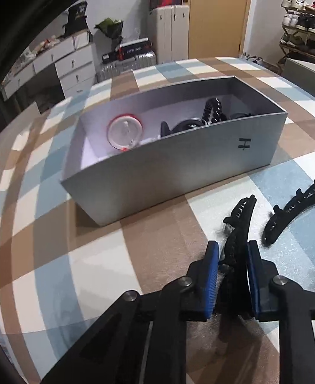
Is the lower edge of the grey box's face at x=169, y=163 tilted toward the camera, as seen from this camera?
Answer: No.
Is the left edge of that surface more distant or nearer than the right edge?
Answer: Nearer.
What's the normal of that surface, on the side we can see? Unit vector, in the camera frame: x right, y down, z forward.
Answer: (0.25, 0.73, -0.63)
